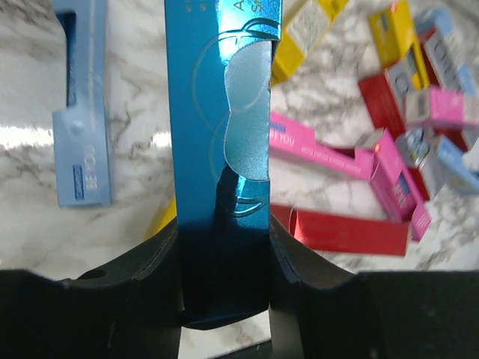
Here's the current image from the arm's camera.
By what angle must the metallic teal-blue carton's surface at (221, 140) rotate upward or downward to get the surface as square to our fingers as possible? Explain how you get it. Normal (right, down, forward): (0.17, 0.16, -0.97)
Fingers: (0.00, -0.76, 0.65)
Result: turn it 40 deg down
